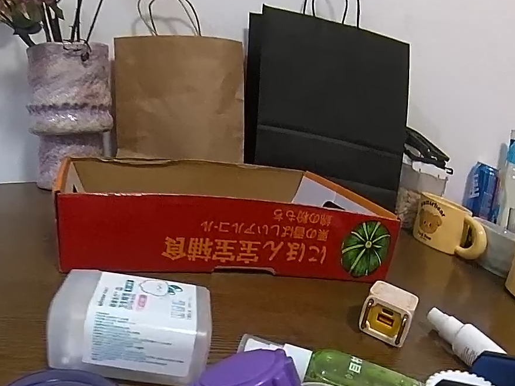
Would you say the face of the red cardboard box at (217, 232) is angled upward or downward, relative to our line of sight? down
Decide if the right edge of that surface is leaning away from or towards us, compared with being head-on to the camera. away
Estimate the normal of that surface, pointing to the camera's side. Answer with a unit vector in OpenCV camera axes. (0.34, 0.27, -0.90)
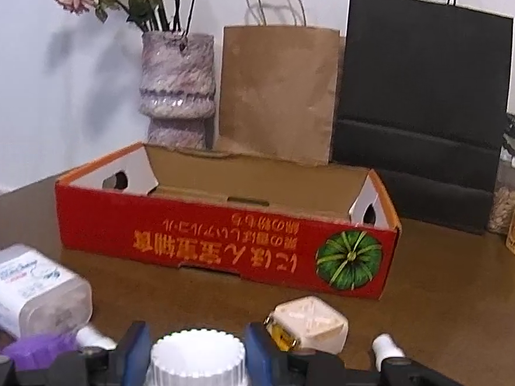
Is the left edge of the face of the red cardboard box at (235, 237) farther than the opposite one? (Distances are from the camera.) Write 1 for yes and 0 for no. 1
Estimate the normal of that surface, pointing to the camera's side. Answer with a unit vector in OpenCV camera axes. (-0.14, 0.33, -0.93)
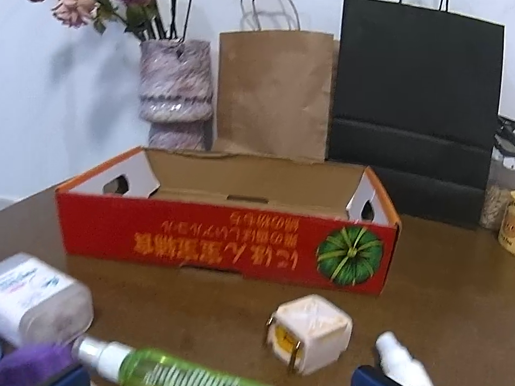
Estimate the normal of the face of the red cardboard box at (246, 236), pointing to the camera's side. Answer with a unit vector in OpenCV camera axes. (-0.13, 0.33, -0.94)
